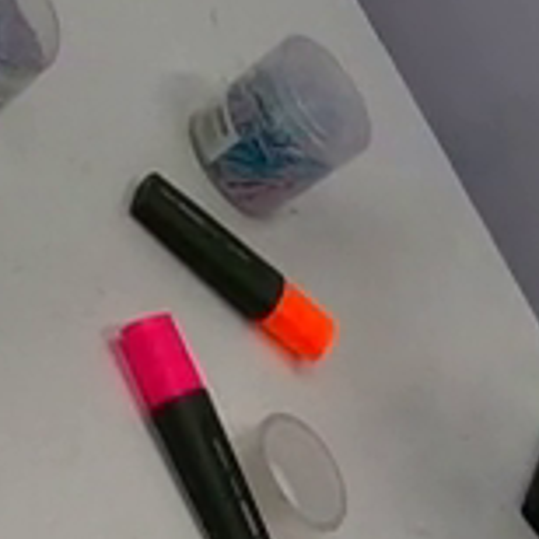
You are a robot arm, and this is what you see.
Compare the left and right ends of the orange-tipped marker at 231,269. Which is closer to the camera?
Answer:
Left
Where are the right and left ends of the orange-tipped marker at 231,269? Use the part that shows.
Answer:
325,349 and 138,189
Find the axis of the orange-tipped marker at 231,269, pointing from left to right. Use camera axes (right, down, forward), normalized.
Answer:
[0.70, 0.61, 0.37]
